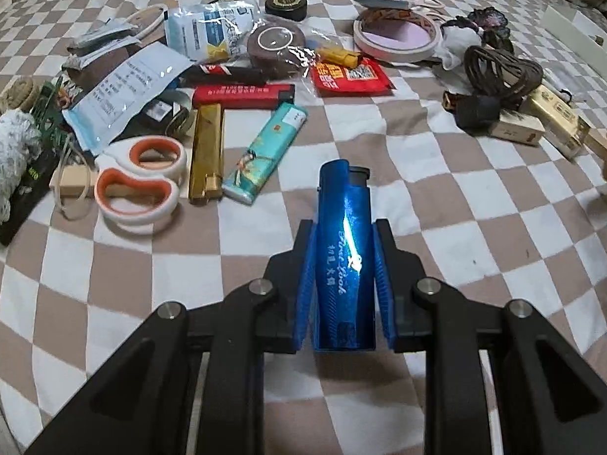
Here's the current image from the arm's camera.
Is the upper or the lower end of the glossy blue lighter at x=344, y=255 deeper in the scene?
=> upper
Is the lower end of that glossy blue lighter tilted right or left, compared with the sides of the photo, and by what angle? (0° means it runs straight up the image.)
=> 0°
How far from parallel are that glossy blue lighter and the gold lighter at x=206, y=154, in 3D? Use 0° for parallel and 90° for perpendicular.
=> 15°
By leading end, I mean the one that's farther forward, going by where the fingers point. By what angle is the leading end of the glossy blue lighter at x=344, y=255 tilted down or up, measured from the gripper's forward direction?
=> 40° up
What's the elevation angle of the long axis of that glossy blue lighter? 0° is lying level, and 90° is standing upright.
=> 6°
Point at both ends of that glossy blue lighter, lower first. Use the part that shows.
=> x=343, y=350 and x=344, y=159
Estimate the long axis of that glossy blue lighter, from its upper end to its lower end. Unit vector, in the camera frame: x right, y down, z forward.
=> x=-0.07, y=0.94, z=-0.34
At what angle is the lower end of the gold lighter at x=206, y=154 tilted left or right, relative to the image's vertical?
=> 5° left
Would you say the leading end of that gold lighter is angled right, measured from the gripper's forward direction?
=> no
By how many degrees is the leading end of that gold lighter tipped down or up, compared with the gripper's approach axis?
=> 34° up
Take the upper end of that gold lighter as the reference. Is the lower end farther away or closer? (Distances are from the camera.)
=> closer
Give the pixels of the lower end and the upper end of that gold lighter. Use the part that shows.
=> x=204, y=205 and x=212, y=103
